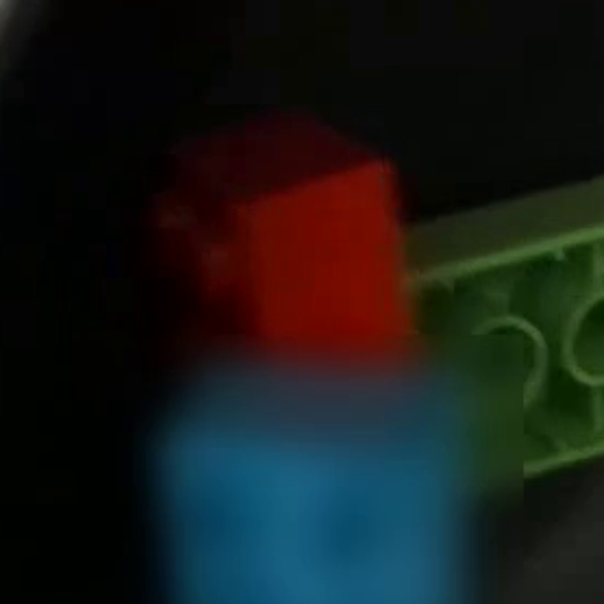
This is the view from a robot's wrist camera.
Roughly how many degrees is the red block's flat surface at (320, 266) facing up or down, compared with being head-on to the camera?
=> 9° down.
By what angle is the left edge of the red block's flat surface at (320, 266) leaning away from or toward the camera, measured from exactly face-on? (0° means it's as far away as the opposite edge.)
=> 26° toward.
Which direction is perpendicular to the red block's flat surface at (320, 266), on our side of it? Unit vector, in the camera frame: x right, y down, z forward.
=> (0.42, 0.15, -0.90)
